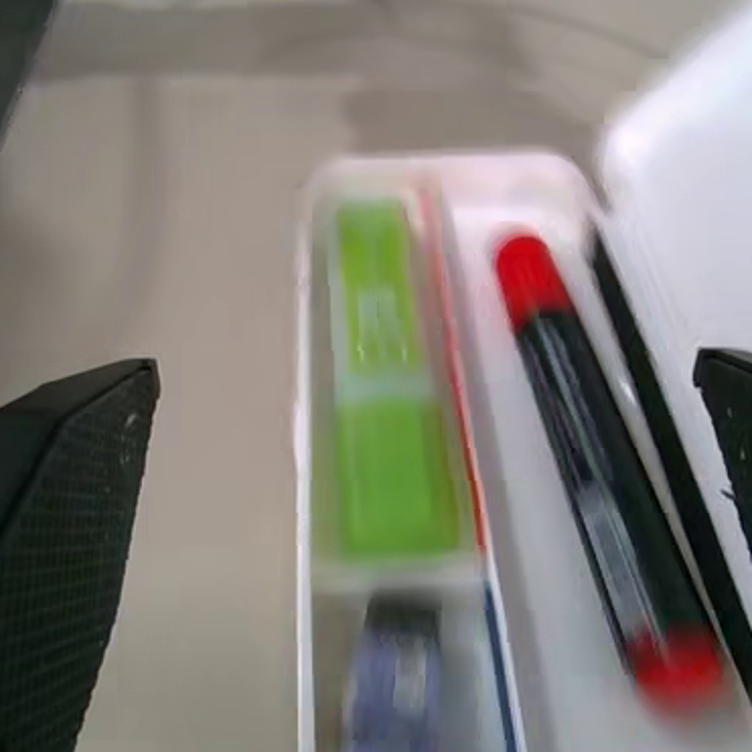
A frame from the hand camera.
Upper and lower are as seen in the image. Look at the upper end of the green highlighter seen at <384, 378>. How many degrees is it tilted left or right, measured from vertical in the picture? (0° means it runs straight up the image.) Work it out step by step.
Ends: upper <362, 201>; lower <405, 559>
Result: 7 degrees left.

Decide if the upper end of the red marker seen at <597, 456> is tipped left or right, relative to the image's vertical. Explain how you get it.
Ends: upper <516, 235>; lower <689, 708>
Result: Left.

